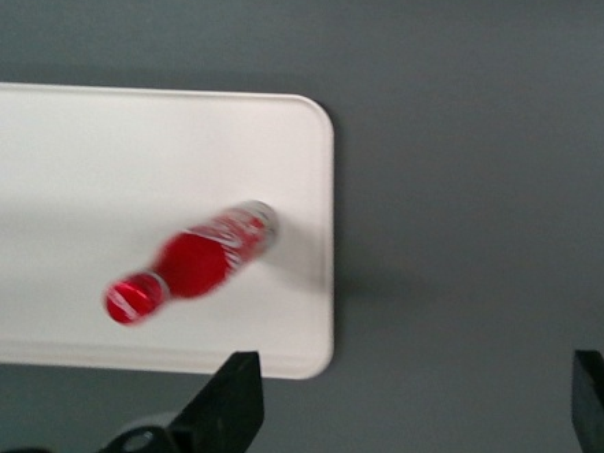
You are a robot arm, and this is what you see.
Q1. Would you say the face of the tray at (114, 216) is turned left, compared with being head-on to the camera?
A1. Yes

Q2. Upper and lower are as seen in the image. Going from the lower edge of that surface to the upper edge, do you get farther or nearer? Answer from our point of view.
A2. Nearer

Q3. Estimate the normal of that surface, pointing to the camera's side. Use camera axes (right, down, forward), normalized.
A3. [-0.27, 0.23, -0.94]

